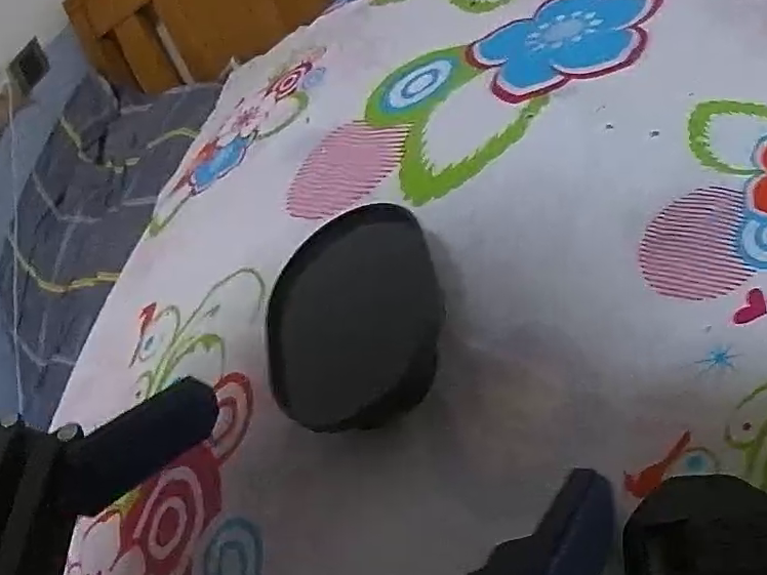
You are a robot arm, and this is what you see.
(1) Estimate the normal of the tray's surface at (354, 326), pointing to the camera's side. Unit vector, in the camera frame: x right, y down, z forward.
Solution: [-0.54, -0.60, -0.59]
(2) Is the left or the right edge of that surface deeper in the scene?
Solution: The left edge
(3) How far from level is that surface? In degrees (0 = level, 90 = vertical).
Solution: 3 deg
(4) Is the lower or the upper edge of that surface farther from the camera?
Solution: The upper edge
